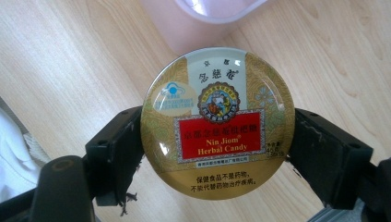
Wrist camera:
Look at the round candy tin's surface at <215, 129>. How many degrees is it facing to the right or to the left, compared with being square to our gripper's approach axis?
3° to the right

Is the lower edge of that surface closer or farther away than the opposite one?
farther away

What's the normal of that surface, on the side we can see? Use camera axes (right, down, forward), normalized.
[0.06, 0.17, -0.98]

